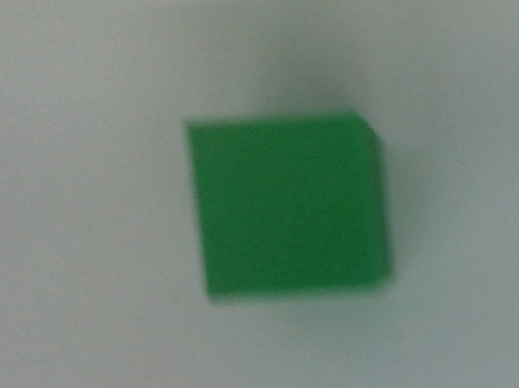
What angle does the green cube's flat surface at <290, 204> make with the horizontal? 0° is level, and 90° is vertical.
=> 1°
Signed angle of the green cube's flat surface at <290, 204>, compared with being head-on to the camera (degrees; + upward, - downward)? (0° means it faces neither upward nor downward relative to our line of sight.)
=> 1
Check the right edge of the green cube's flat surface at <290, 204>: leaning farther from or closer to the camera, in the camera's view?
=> closer to the camera
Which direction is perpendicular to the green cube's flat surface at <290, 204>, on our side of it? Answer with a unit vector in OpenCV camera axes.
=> (-0.24, -0.03, -0.97)
